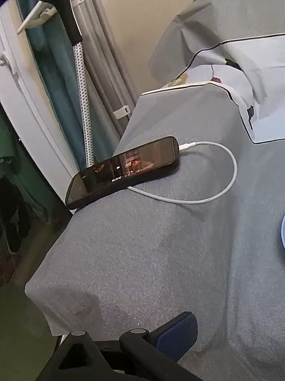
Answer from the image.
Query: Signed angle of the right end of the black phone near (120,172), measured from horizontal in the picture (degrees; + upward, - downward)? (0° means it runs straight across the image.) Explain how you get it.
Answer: Ends: right (179,150); left (63,198)
Result: 22
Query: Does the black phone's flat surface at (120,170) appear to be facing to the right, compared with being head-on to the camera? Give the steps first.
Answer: Normal (right, down, forward): [-0.37, -0.74, -0.57]
Result: no
